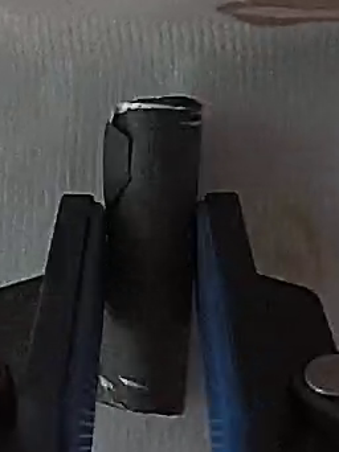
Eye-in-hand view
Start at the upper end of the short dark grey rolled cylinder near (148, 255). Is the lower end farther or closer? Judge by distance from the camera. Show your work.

Ends: lower (148, 415); upper (149, 95)
Axis, upper to lower (right, down, forward): (0.00, 0.99, 0.12)
Result: farther

